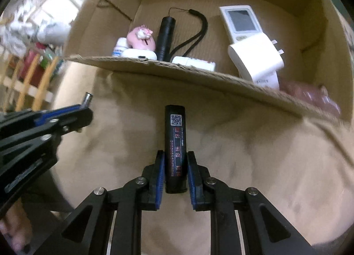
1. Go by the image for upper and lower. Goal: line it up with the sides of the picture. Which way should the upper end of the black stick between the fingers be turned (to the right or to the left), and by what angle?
turn it to the right by 1 degree
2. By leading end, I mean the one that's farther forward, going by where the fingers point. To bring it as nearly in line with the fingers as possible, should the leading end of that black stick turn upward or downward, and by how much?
turn it downward by 61 degrees
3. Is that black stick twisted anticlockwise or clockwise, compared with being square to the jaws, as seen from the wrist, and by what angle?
anticlockwise by 1 degree
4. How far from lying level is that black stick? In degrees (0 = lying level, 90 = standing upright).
3 degrees
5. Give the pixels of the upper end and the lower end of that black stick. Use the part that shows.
(x=174, y=104) and (x=176, y=193)
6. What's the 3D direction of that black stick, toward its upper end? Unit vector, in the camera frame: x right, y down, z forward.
[-0.02, -0.98, 0.21]
